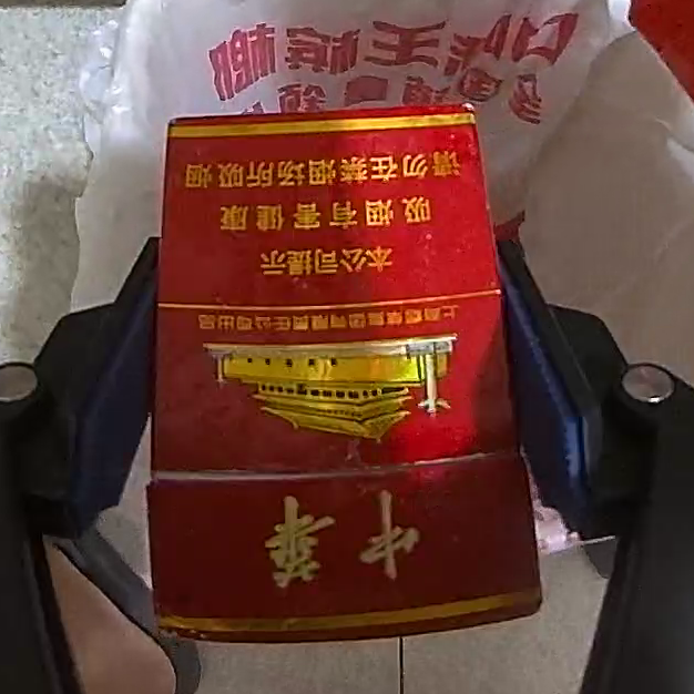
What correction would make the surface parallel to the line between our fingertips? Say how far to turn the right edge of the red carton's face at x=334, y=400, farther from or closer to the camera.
Turn it 2 deg farther from the camera.
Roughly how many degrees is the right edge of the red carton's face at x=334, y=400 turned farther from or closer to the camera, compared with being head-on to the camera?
0 deg.
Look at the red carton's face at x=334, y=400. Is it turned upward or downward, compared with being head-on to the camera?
Up.
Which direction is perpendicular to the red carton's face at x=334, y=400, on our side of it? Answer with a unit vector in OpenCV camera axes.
(0.01, -0.24, -0.97)
